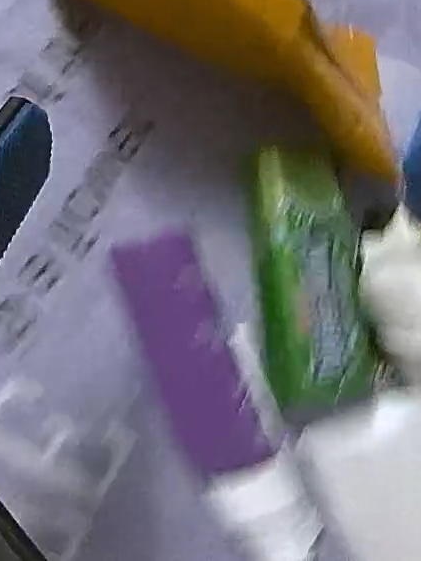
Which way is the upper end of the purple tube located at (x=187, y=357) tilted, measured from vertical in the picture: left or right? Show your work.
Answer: Ends: upper (x=146, y=237); lower (x=236, y=472)
Result: left
